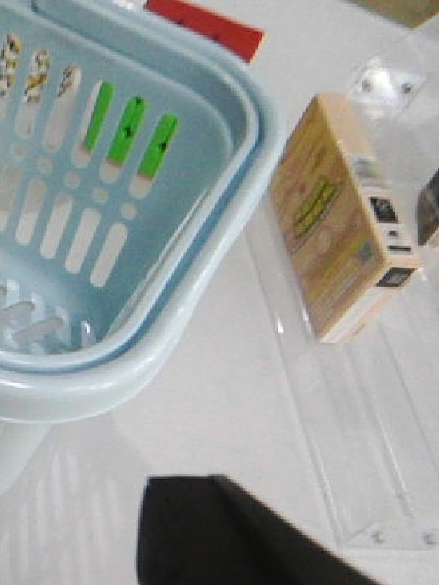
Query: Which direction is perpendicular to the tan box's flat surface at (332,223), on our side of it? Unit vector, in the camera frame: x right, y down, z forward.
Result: x=-0.90, y=-0.08, z=-0.43
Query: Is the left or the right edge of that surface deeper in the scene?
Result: the left edge
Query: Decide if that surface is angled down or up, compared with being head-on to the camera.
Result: up
